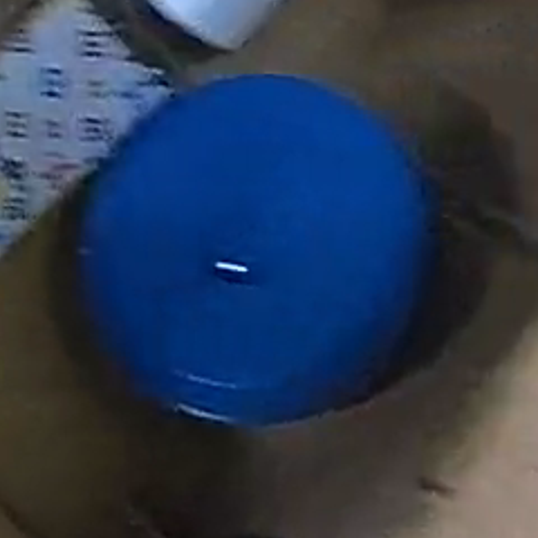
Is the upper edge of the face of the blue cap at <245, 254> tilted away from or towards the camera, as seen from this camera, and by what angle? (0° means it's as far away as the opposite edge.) 9° away
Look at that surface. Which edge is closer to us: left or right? right
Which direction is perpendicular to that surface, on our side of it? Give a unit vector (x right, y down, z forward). x=-0.38, y=-0.12, z=-0.91
